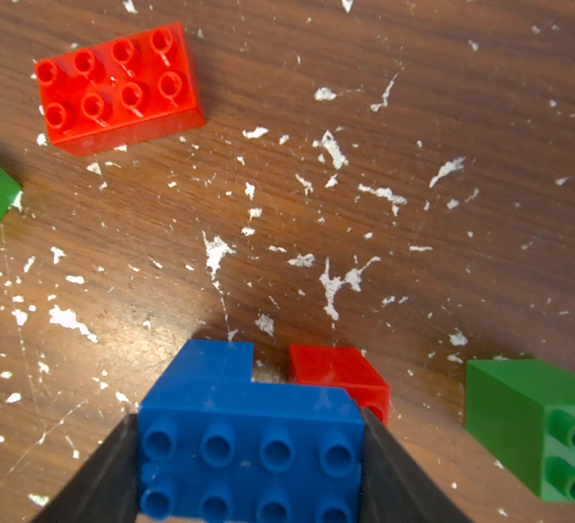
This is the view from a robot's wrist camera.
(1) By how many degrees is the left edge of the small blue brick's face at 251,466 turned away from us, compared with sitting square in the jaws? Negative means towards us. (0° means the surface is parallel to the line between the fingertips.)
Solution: 5
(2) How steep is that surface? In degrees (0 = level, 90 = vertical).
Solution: 5°
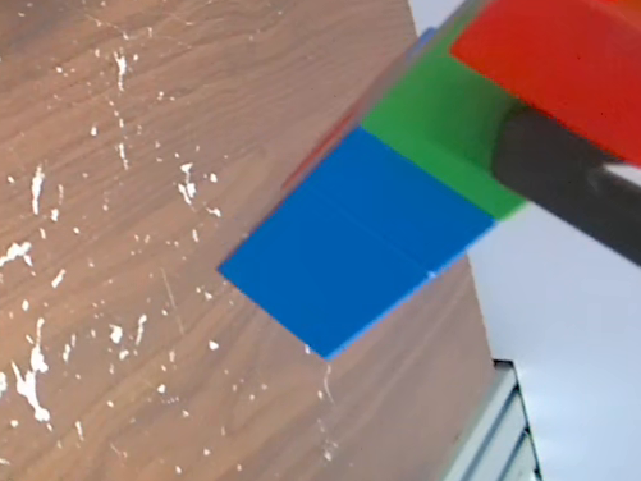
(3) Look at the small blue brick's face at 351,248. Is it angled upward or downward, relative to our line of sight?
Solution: Down
